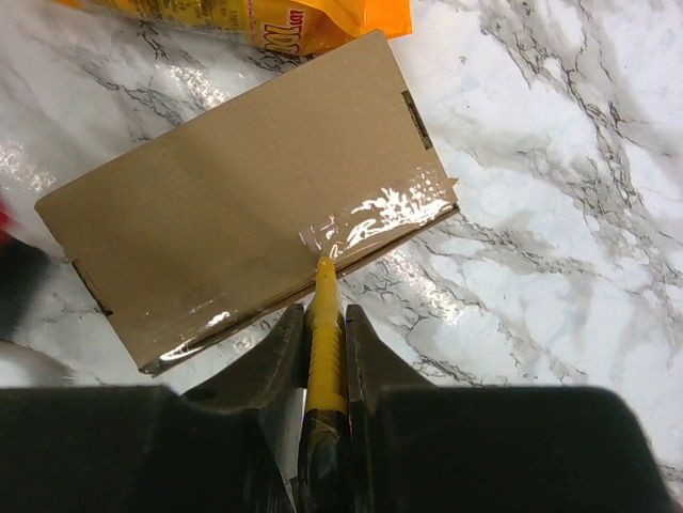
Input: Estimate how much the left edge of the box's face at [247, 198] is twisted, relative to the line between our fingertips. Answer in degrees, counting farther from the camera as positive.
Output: -6
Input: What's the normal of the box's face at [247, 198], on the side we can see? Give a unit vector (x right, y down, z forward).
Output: (0.10, 0.16, -0.98)
